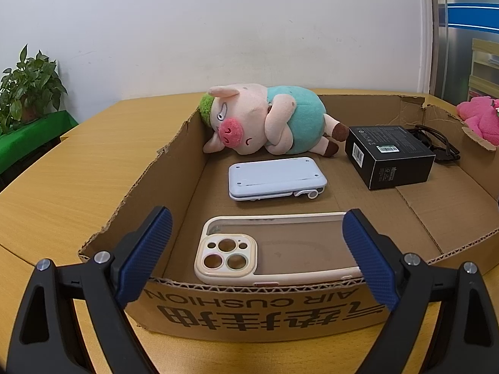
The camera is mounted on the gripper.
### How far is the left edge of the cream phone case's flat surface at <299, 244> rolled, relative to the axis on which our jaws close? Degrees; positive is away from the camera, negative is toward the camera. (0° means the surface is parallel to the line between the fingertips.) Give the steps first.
Normal (right, down, forward): x=-0.04, y=-0.82, z=-0.58
Line between the fingertips: x=1.00, y=0.01, z=-0.02
Result: 2

